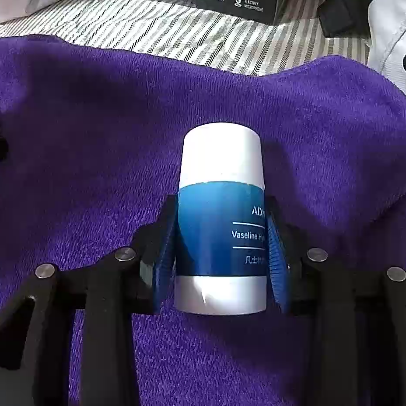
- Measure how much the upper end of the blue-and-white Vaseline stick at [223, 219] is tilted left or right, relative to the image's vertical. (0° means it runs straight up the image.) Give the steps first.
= Ends: upper [223, 123]; lower [222, 315]
Result: 0 deg
